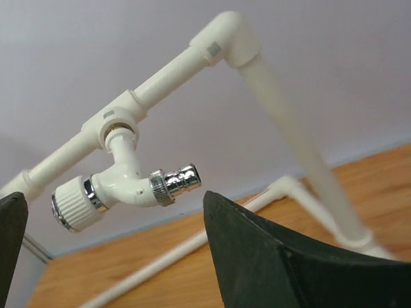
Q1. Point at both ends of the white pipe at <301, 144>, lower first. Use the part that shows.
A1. <361, 240> and <248, 61>

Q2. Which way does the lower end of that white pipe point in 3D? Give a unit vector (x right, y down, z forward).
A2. (0.53, 0.67, 0.52)

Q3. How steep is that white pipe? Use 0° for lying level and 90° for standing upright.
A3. 86°

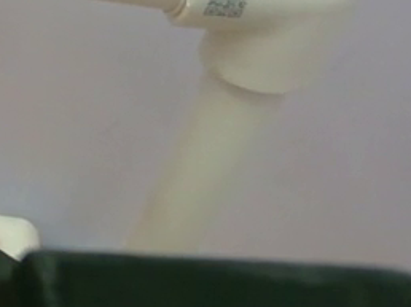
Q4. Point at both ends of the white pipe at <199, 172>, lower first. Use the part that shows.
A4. <152, 259> and <246, 82>

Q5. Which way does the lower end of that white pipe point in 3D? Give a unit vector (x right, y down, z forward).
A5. (-0.35, 0.74, 0.58)

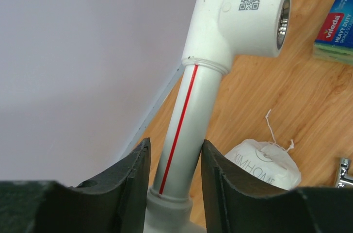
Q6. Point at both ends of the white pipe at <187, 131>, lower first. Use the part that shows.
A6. <168, 198> and <204, 66>

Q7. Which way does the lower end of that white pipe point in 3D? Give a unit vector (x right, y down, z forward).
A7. (-0.27, 0.96, 0.00)

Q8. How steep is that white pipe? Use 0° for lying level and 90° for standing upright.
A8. 0°

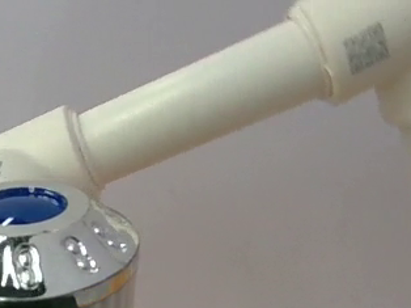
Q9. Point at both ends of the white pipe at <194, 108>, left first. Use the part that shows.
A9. <86, 157> and <319, 52>

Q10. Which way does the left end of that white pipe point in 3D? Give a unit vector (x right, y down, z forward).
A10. (-0.91, 0.37, -0.19)

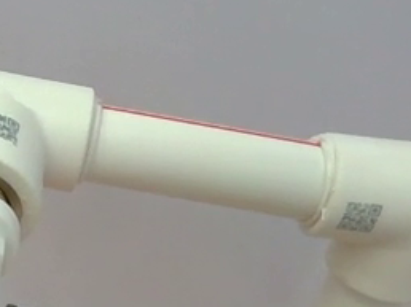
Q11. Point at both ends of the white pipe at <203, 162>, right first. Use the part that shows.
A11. <326, 185> and <92, 141>

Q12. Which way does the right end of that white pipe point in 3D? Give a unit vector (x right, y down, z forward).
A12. (0.91, 0.20, 0.36)

